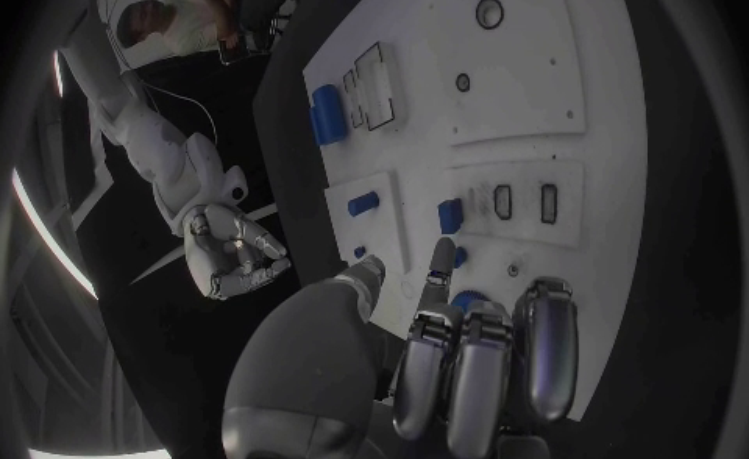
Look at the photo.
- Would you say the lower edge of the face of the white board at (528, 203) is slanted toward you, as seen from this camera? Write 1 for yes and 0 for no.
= 0
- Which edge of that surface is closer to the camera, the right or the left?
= The right edge.
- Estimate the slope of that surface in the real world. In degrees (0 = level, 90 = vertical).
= 2°.
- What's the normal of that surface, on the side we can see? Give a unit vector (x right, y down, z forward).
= (-0.73, 0.34, -0.59)
